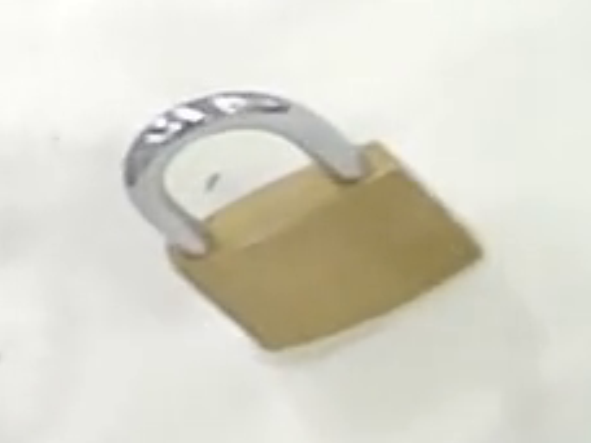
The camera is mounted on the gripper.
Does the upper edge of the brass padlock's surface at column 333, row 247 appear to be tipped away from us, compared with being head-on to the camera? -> No.
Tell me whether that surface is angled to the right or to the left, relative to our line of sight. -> Right.
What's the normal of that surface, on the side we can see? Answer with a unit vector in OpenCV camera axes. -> [0.22, 0.63, -0.74]
